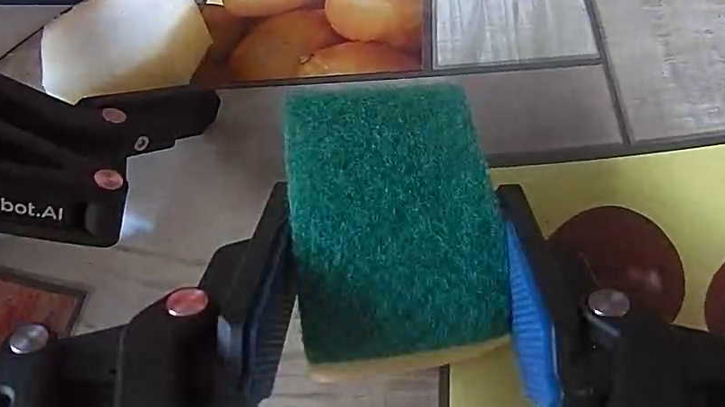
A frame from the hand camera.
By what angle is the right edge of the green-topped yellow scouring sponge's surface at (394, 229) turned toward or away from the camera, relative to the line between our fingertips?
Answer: 3 degrees away
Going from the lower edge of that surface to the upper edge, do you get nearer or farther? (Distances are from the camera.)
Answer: farther
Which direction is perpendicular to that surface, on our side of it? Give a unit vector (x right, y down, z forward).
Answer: [0.00, -0.38, -0.93]
